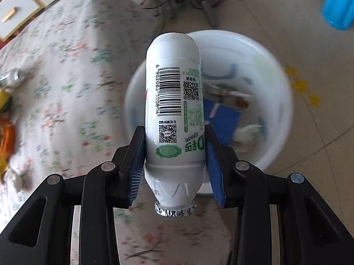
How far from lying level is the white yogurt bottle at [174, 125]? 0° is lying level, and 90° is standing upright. 12°
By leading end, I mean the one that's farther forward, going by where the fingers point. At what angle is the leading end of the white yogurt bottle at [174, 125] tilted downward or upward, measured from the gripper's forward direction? 60° up
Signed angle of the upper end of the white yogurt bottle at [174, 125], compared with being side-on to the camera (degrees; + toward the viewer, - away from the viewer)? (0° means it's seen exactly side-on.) -3
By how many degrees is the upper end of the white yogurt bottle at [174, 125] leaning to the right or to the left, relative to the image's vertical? 2° left
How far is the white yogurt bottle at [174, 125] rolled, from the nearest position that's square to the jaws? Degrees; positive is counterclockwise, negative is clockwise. 3
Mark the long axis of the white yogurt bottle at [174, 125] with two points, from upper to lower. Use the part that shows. [170, 32] and [178, 216]
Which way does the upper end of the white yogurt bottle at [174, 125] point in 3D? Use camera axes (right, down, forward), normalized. x=-0.04, y=-1.00, z=0.00
